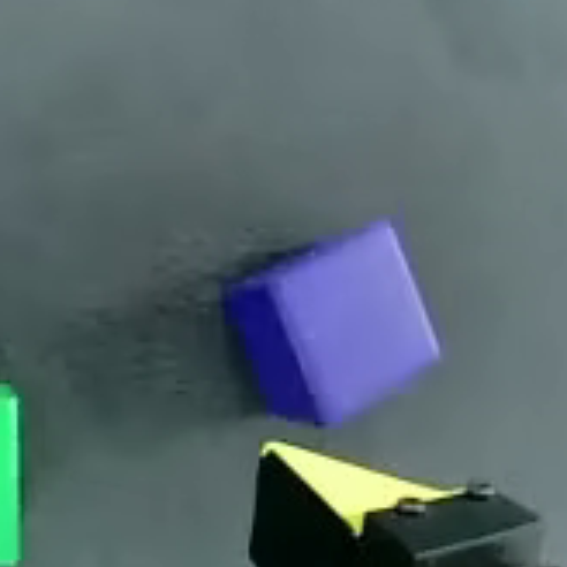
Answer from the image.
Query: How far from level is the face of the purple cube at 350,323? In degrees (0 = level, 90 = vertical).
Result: 1°.
